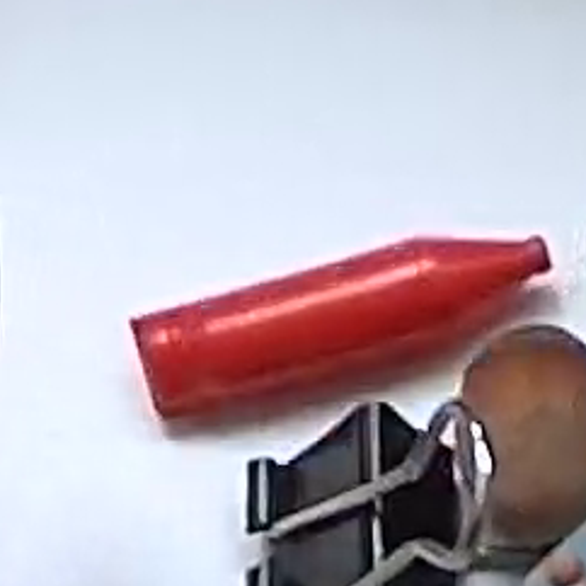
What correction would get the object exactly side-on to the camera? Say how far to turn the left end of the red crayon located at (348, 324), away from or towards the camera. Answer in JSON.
{"turn": "none", "degrees": 0}
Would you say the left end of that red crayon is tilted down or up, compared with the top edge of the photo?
Down.
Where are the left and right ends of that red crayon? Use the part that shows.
(142, 386) and (552, 257)
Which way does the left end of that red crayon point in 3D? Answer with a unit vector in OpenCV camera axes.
[-0.95, 0.30, 0.02]
